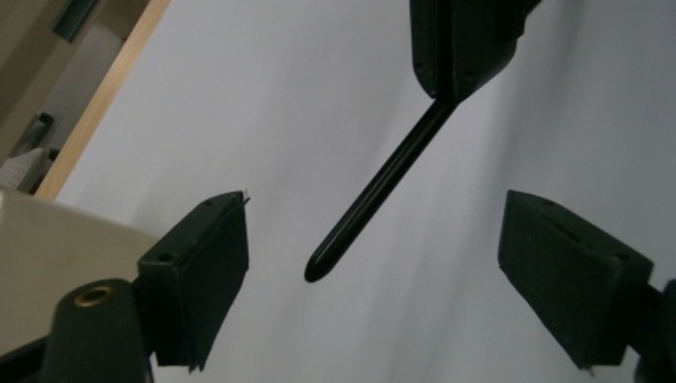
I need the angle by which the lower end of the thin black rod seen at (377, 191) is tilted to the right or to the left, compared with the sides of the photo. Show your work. Ends: lower (307, 281); upper (449, 97)
Result: 38° left
